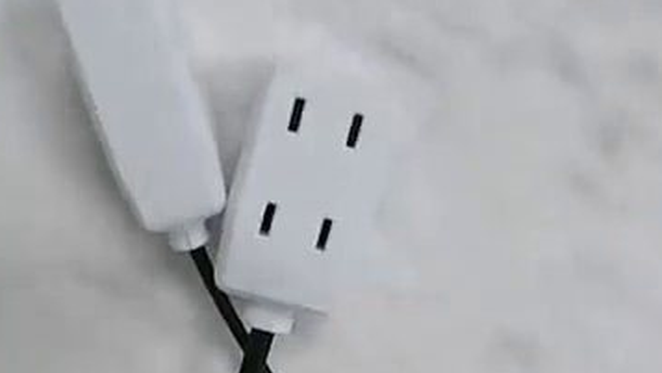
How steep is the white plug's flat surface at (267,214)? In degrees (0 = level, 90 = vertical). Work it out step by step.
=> Normal (right, down, forward): (0.13, 0.09, -0.99)
Up: (0.00, 0.20, -0.98)
Result: 9 degrees
